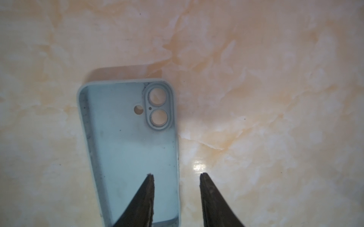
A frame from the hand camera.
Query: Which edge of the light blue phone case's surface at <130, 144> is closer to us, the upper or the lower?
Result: Upper.
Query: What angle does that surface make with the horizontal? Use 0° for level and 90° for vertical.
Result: 0°.
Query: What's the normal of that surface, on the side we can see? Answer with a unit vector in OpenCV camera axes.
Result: x=0.17, y=0.25, z=-0.95
